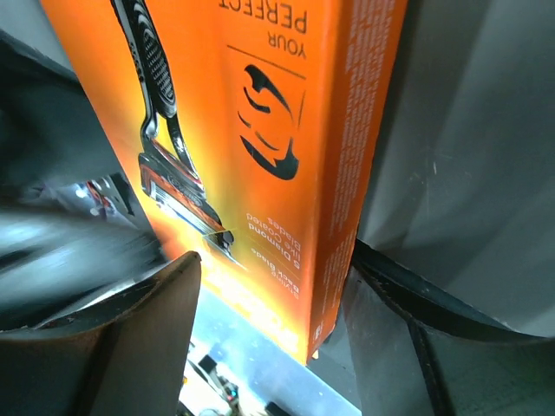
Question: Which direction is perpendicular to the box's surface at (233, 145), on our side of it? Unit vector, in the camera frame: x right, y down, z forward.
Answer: x=-0.66, y=0.56, z=-0.51

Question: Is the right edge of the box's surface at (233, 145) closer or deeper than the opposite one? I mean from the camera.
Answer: closer

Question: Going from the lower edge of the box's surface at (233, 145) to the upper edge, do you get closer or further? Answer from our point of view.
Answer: closer

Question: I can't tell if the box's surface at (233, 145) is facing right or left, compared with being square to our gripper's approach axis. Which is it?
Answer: left

